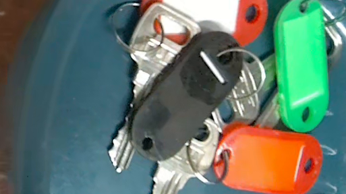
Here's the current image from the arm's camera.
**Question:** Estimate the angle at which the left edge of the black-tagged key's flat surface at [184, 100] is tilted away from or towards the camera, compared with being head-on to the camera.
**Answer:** Towards the camera by 30°.

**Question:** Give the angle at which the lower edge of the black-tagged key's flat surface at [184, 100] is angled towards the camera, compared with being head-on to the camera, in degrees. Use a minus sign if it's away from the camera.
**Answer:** -13

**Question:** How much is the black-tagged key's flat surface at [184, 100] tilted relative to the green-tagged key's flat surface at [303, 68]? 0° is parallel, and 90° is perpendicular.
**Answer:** 4°.

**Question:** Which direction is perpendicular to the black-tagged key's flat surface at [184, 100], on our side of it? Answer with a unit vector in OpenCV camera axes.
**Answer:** (0.46, 0.19, -0.87)

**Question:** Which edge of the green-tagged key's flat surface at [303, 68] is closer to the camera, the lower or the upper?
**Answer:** The upper edge.

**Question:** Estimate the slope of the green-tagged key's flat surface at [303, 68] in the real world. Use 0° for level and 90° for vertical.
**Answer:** 6°.

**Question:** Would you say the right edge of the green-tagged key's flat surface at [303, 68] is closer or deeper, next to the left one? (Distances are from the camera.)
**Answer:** Deeper.

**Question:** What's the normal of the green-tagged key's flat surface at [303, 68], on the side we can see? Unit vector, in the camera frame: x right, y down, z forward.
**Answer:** (0.48, 0.24, -0.84)

